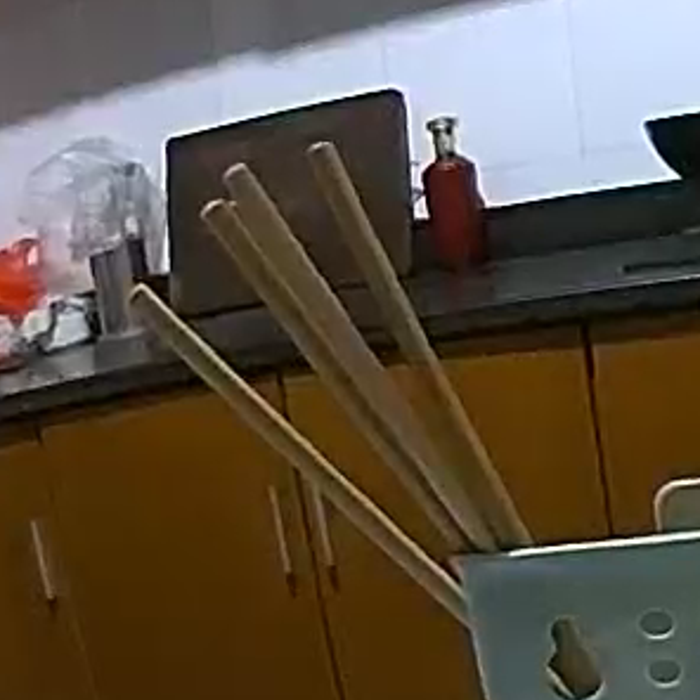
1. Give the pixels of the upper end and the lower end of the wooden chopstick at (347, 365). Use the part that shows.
(220, 175) and (478, 554)
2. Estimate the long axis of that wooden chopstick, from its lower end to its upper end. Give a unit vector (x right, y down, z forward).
x=-0.56, y=-0.81, z=-0.17
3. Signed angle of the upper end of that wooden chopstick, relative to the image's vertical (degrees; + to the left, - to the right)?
34
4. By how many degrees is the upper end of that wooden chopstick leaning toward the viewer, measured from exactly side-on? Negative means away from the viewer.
11
